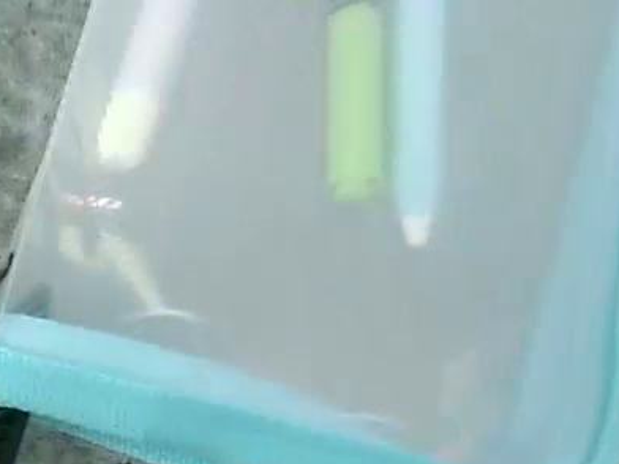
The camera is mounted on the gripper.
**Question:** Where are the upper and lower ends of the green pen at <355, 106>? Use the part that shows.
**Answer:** <358, 4> and <352, 199>

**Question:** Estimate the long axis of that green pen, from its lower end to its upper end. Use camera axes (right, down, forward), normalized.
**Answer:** (0.00, -1.00, 0.01)

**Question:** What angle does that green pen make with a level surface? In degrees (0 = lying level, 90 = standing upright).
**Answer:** 5°

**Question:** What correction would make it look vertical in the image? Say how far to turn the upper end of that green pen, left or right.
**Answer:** Turn it left by 2°

